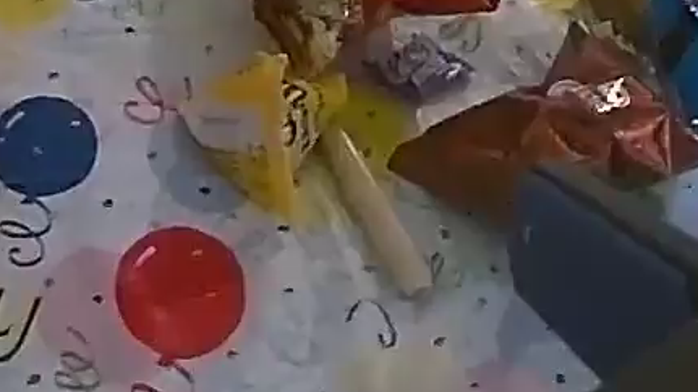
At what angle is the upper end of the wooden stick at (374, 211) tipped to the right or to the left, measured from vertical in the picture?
Left by 29°
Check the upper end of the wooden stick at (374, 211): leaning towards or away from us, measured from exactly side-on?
Away
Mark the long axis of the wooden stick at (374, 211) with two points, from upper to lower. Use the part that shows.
(327, 128) and (421, 295)
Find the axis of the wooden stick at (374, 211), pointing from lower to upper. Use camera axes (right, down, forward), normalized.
[-0.43, -0.78, 0.45]
